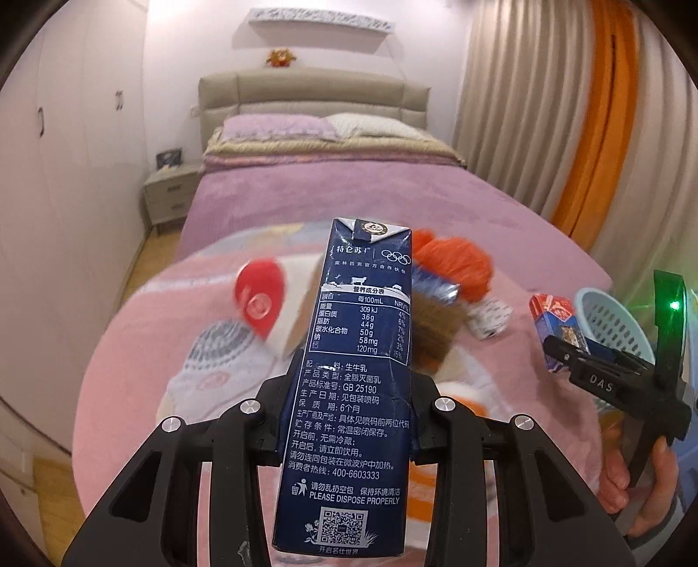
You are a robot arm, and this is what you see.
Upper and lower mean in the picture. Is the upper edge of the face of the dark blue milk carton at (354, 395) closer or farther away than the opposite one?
farther away
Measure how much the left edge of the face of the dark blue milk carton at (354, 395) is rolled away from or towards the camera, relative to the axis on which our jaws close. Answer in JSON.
{"direction": "towards", "degrees": 1}
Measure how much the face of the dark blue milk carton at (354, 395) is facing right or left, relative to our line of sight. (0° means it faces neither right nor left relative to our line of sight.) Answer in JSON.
{"direction": "right", "degrees": 2}
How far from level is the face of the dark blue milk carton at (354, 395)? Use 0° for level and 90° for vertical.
13 degrees
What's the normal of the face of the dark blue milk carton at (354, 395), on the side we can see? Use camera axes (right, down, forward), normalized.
(0.02, -0.58, -0.82)
